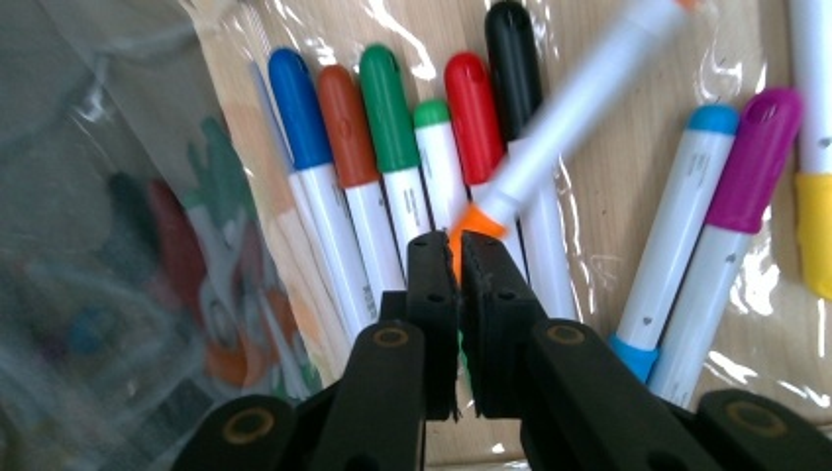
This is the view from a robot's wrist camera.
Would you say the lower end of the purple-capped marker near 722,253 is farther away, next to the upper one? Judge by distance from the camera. Yes
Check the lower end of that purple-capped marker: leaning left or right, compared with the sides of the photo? Left
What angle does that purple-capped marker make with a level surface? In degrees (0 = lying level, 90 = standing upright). 0 degrees
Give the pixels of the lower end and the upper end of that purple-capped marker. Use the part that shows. 665,398 and 786,89
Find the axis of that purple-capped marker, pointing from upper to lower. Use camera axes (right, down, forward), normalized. (-0.14, 0.94, 0.30)
